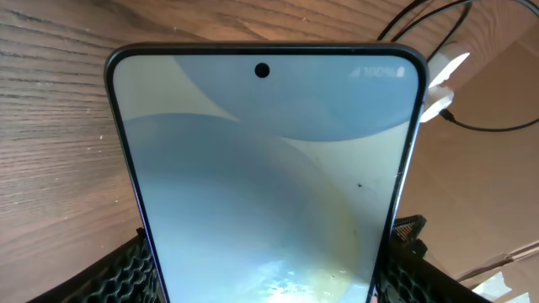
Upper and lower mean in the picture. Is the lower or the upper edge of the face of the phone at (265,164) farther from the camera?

lower

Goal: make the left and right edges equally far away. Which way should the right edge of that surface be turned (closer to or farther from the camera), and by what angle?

turn it farther from the camera by 2 degrees

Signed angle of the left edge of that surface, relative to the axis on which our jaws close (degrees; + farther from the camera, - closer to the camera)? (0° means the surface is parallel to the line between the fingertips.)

1

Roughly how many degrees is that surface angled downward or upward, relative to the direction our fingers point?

0 degrees

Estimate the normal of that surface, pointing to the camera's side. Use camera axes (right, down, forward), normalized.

[-0.02, 0.45, -0.90]

